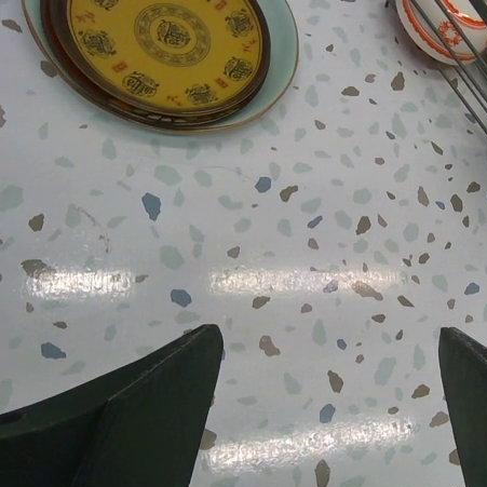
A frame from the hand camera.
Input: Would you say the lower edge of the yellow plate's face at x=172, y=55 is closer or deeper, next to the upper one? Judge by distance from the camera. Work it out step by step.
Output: Normal (right, down, forward): (0.15, -0.26, -0.95)
Result: closer
